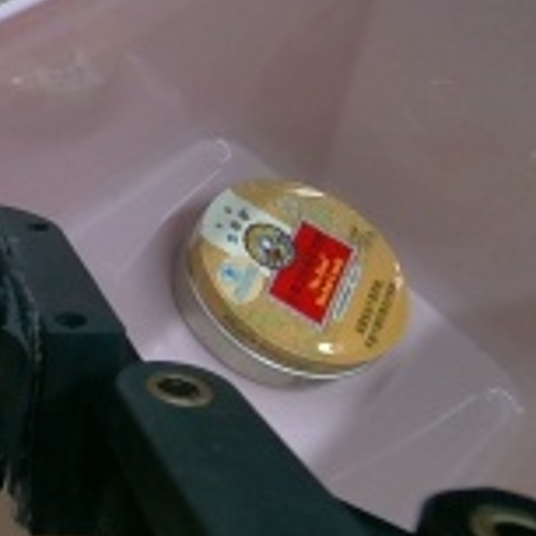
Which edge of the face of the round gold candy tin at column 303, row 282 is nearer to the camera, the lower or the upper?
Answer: the lower edge
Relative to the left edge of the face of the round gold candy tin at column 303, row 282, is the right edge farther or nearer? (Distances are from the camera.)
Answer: farther
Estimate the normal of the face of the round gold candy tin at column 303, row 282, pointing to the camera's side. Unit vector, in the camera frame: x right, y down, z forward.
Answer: (0.47, -0.50, -0.73)
